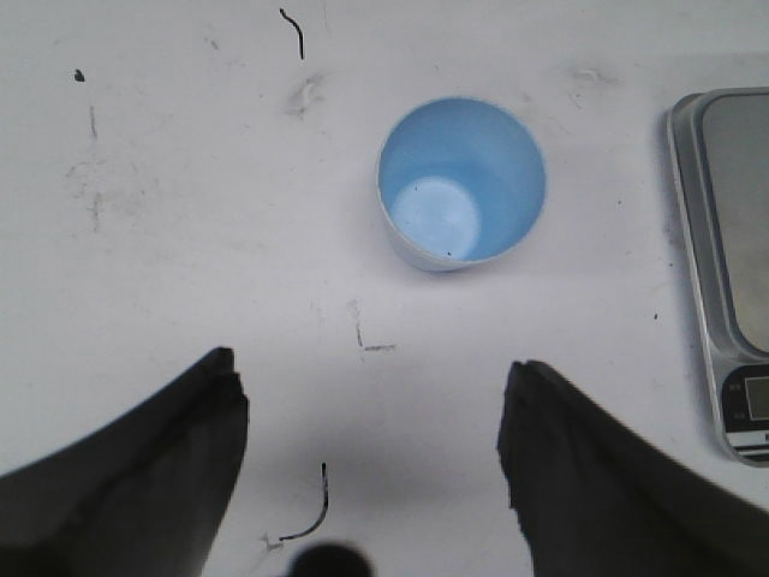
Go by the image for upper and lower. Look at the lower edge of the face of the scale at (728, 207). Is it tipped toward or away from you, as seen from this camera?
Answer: toward
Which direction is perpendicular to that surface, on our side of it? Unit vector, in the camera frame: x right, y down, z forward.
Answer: [0.01, -0.12, -0.99]
